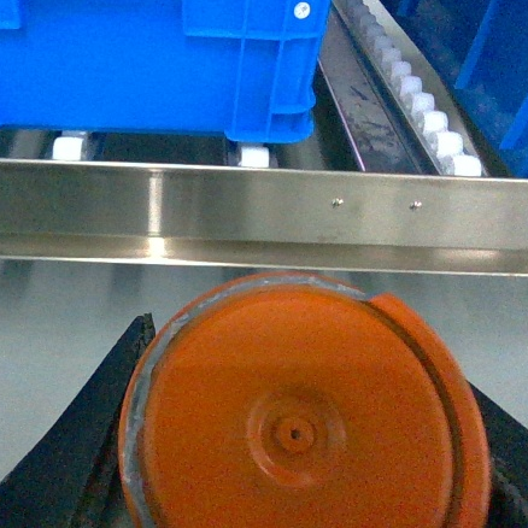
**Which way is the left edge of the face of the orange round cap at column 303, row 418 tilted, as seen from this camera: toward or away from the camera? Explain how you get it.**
Normal (right, down, forward): [0.08, -0.23, -0.97]
Result: Toward.

